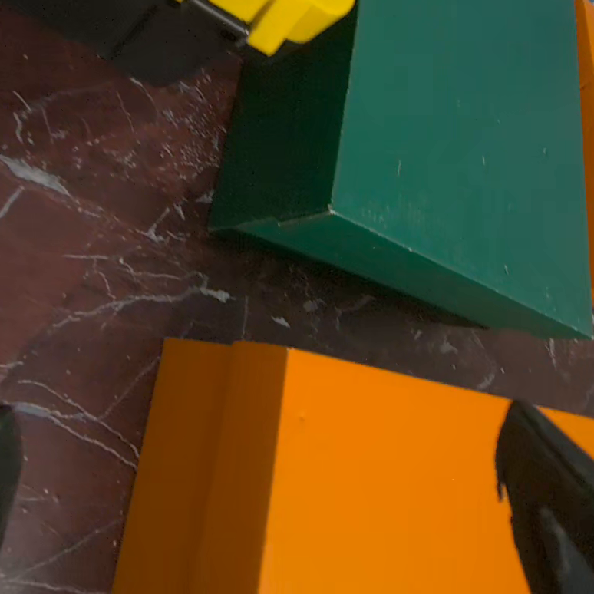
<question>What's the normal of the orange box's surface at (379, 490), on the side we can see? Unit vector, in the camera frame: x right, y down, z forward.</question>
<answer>(0.63, 0.01, -0.78)</answer>
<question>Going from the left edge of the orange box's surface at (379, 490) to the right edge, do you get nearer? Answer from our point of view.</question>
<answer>no</answer>
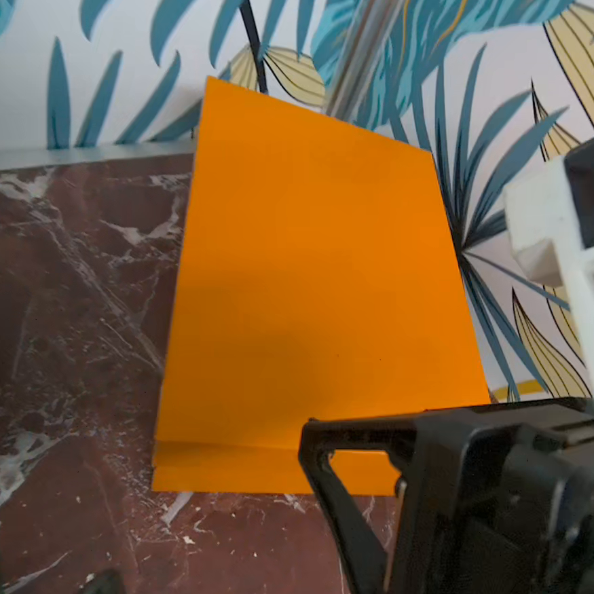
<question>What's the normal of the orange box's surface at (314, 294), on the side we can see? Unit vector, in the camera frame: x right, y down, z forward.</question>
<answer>(0.30, -0.55, -0.78)</answer>
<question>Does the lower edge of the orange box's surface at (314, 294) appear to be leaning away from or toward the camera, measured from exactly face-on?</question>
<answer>toward the camera</answer>
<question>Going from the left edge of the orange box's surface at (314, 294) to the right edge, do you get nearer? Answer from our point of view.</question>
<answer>no</answer>
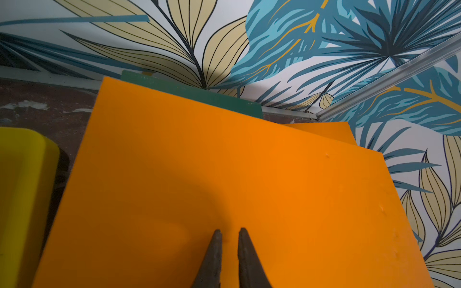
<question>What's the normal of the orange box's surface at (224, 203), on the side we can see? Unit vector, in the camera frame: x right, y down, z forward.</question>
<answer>(0.44, -0.36, -0.82)</answer>
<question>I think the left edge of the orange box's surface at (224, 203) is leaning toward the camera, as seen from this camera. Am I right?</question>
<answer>yes</answer>
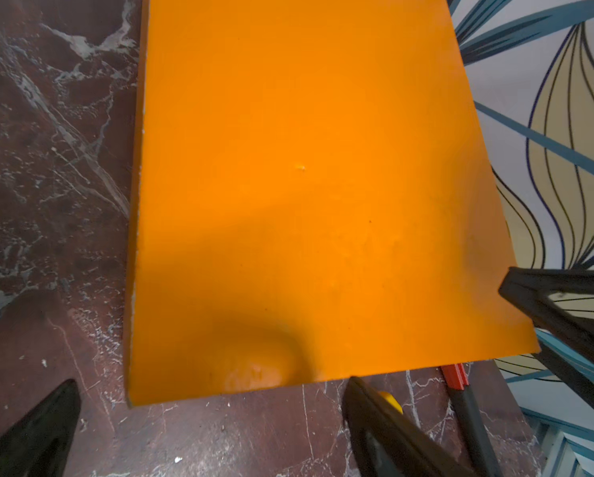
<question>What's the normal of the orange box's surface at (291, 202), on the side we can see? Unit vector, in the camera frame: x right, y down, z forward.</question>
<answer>(0.60, -0.22, -0.77)</answer>
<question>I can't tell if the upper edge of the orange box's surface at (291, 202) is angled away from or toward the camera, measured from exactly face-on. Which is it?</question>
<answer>away from the camera</answer>
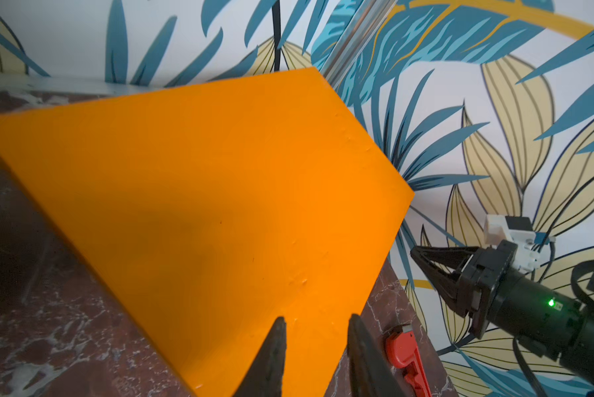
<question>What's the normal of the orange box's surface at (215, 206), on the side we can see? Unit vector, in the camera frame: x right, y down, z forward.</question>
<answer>(0.48, -0.44, -0.76)</answer>
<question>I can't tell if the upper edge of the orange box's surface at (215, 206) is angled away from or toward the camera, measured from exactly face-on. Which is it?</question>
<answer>away from the camera</answer>
